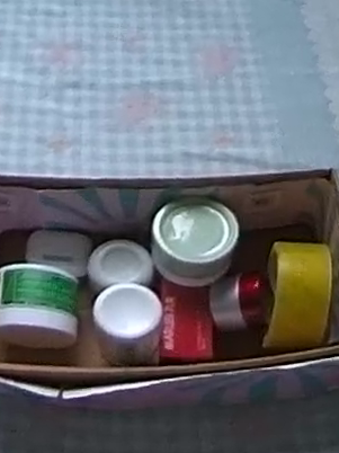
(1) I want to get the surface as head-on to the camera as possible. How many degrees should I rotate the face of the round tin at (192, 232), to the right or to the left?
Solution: Turn it 1 degree left.
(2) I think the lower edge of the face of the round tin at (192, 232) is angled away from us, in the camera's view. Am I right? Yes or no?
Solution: No.
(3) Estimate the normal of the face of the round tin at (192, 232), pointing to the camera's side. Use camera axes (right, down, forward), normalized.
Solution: x=-0.01, y=-0.48, z=-0.87
